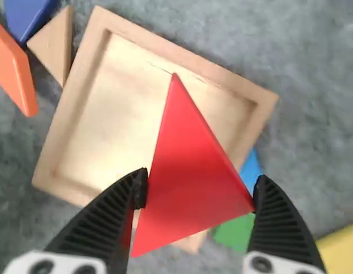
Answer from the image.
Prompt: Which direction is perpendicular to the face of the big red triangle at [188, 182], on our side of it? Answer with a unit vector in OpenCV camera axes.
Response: x=-0.09, y=0.44, z=-0.89

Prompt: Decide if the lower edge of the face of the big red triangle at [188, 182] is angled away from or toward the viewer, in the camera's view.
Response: Away

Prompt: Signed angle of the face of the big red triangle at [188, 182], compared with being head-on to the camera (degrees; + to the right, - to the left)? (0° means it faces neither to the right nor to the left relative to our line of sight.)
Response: -4

